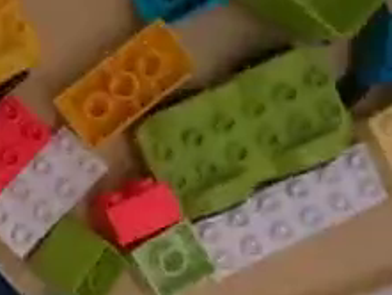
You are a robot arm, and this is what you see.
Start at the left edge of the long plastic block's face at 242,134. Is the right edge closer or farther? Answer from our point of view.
Farther

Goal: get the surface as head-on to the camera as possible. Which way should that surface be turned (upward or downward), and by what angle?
Turn it 1° downward

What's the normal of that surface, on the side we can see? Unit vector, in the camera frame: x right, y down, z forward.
[0.41, -0.01, -0.91]

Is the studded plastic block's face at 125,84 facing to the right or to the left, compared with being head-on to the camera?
To the right

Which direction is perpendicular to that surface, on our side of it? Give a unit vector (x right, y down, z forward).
[0.38, -0.08, -0.92]

